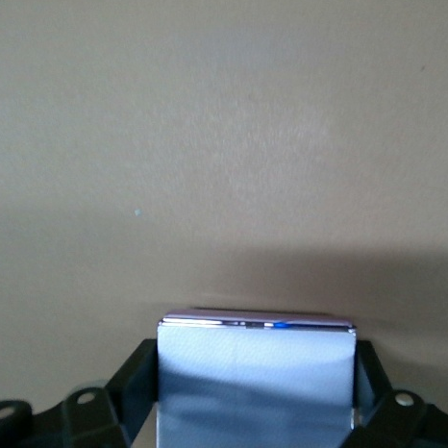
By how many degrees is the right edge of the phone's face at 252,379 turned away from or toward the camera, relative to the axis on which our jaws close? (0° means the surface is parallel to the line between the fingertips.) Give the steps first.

Normal (right, down, forward): [-0.19, 0.01, -0.98]
Line between the fingertips: [0.99, -0.01, -0.15]
Result: toward by 2°

